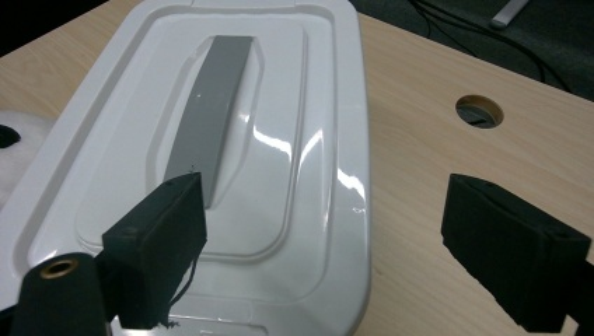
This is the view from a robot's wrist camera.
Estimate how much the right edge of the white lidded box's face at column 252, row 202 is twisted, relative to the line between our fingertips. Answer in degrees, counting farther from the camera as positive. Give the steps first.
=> Normal (right, down, forward): x=-0.07, y=-0.52, z=-0.85
Line between the fingertips: x=1.00, y=0.01, z=0.01
Result: -5
